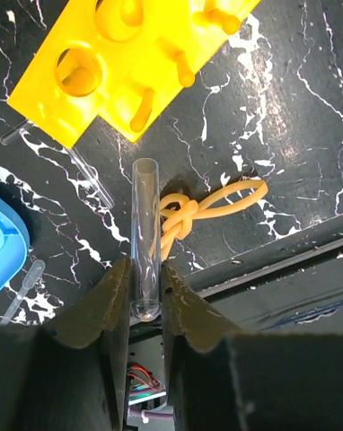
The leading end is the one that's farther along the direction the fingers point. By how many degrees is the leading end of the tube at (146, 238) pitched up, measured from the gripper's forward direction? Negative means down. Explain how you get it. Ends: upper (146, 158); lower (146, 321)
Axis, lower to upper (right, down, forward): [-0.04, -0.83, 0.56]
Fingers: [-0.03, -0.76, 0.65]
Result: 7
